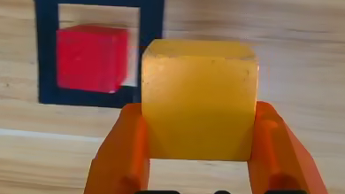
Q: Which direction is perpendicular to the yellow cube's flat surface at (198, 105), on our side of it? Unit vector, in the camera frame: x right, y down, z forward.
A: x=-0.08, y=0.33, z=-0.94
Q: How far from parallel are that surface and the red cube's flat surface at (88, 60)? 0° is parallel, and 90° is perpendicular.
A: 6°
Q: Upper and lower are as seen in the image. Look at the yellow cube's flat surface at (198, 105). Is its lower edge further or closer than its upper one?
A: further
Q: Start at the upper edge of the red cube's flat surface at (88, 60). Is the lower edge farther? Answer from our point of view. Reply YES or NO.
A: YES
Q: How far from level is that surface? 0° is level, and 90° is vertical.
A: 5°
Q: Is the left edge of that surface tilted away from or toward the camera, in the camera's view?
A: away
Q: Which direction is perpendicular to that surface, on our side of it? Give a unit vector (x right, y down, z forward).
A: x=-0.17, y=0.28, z=-0.94
